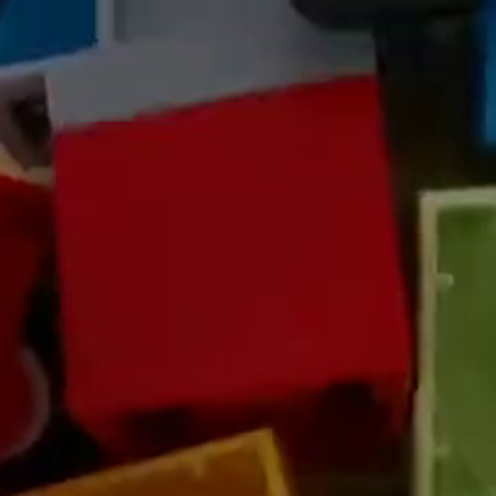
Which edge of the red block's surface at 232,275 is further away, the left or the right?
Left
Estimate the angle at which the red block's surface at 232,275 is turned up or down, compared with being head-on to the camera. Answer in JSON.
{"direction": "up", "degrees": 19}
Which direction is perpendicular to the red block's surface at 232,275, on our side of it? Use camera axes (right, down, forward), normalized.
[-0.12, -0.35, -0.93]
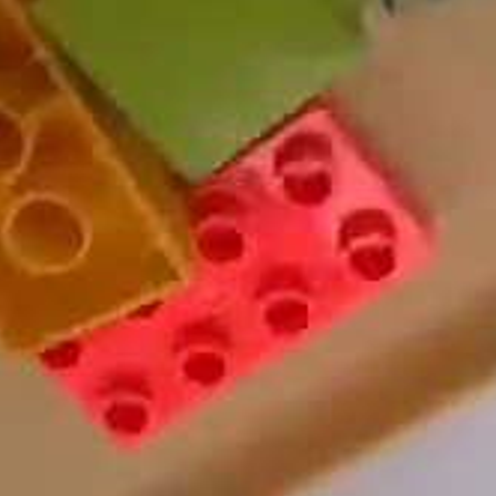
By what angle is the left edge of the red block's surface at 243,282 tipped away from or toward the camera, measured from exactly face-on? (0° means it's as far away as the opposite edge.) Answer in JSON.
{"direction": "away", "degrees": 1}
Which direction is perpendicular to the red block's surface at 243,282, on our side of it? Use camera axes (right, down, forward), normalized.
[-0.01, 0.48, -0.88]
